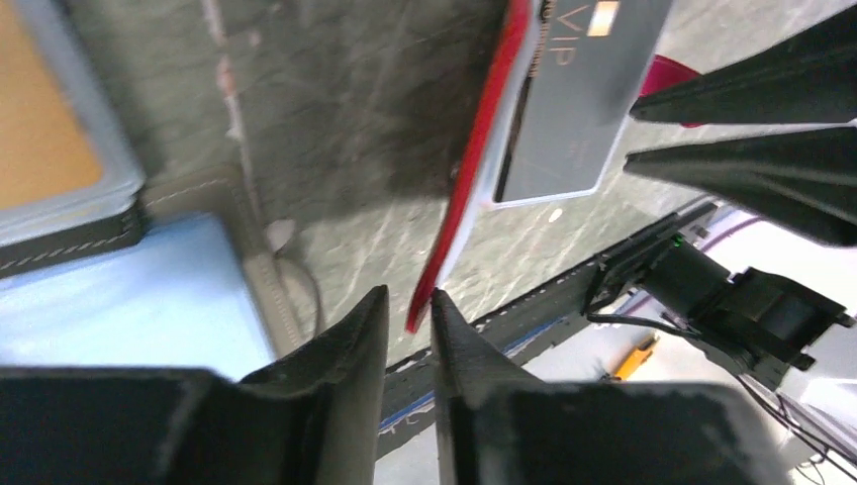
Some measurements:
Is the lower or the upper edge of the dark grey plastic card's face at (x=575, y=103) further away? Lower.
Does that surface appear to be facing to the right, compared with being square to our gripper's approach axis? Yes.
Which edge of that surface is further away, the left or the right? Right.
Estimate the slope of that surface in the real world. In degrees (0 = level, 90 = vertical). 11°.
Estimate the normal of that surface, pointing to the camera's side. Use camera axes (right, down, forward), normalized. (0.41, 0.63, -0.66)
